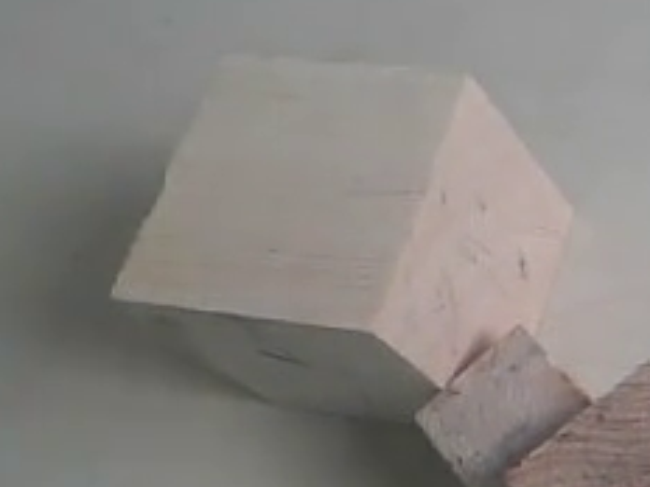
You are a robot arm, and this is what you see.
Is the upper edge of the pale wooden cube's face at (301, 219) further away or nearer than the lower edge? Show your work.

Normal (right, down, forward): x=-0.51, y=-0.46, z=-0.73
Result: further away

